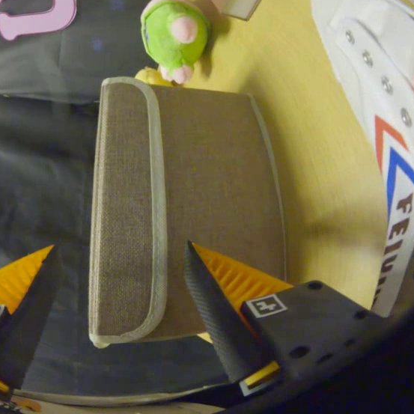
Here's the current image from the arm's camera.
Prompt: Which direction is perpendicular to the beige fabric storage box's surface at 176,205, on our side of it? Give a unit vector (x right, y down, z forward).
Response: x=0.44, y=-0.22, z=-0.87

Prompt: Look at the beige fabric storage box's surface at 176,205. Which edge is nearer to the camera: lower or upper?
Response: The lower edge.

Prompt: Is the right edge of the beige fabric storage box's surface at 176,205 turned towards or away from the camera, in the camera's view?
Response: Away from the camera.

